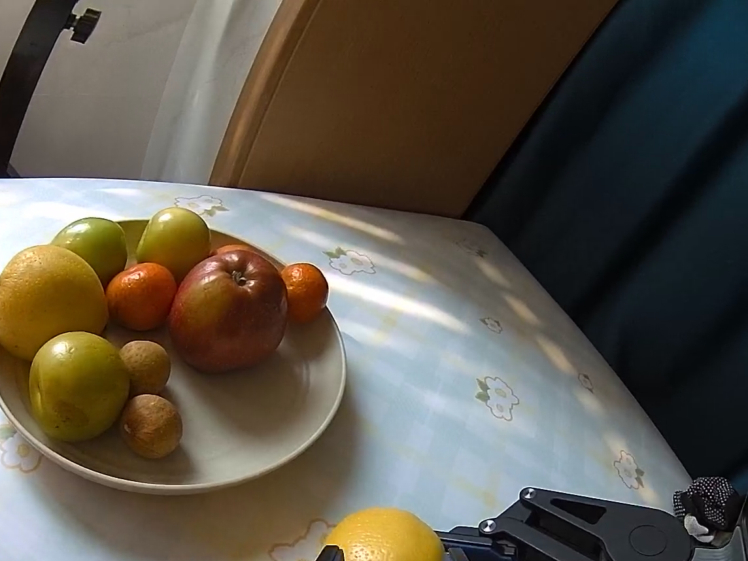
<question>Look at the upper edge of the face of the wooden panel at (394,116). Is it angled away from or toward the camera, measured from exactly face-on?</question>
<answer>Toward</answer>
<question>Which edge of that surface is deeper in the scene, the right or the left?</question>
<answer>Right</answer>
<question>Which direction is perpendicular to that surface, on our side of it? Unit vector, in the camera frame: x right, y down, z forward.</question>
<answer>(0.41, 0.64, -0.65)</answer>
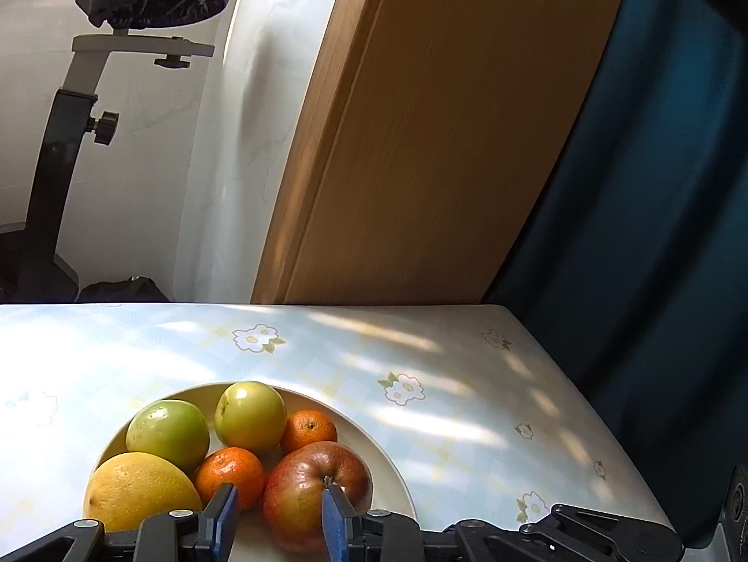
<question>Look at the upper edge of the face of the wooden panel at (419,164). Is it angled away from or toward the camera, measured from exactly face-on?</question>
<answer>Toward</answer>
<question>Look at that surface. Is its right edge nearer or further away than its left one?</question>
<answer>Further away</answer>
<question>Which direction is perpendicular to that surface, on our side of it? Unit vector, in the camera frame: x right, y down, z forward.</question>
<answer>(0.44, 0.58, -0.69)</answer>
